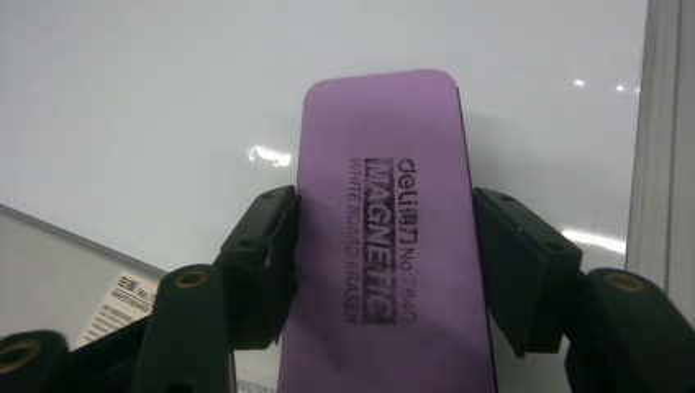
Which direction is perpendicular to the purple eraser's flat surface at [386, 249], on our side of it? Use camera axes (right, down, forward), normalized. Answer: [-0.16, -0.34, -0.93]
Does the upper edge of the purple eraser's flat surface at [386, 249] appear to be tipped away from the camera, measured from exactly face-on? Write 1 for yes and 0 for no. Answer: 1
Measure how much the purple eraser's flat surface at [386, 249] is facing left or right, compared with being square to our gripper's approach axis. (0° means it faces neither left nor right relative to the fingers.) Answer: Left by 12°
